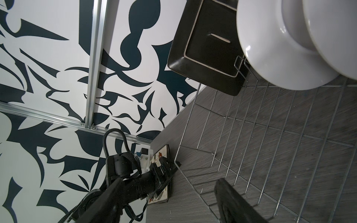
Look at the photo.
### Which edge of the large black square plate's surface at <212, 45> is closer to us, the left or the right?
The left edge.

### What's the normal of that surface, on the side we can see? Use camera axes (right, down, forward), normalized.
(0.10, 0.07, -0.99)

